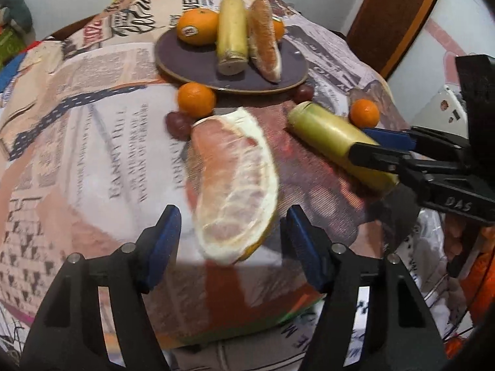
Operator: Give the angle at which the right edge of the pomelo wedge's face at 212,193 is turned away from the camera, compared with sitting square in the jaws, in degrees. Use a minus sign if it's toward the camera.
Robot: -12
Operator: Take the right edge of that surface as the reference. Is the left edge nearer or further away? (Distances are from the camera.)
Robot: Further away.
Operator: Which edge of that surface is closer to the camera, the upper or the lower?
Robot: The lower edge.
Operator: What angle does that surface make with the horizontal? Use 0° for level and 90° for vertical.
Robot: 22°.
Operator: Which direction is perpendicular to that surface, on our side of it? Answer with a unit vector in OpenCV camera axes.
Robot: (-0.14, -0.46, -0.88)
